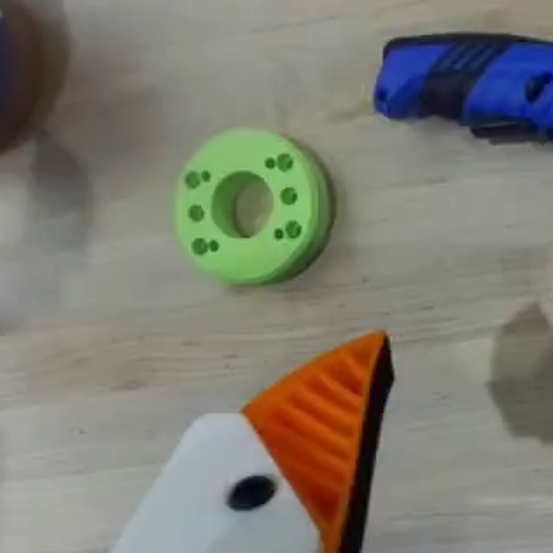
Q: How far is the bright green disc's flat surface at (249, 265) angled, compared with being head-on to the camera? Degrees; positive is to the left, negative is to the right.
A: 33
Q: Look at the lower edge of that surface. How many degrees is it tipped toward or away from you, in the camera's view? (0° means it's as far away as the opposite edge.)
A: toward me by 5 degrees
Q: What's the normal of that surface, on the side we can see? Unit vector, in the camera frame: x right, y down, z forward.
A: [-0.52, -0.06, -0.85]
